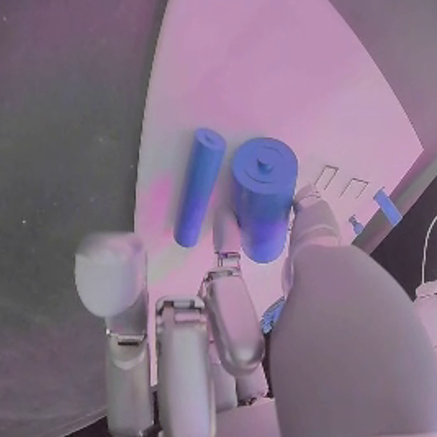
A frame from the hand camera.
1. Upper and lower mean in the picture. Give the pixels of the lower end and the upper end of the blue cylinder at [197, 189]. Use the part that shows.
[183, 246] and [215, 132]
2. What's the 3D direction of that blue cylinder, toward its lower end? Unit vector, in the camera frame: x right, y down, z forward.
(-0.32, 0.72, 0.62)
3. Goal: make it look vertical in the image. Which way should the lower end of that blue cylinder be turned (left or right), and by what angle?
turn it 16° right
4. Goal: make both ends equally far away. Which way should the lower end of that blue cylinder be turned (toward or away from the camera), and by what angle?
turn it 37° toward the camera
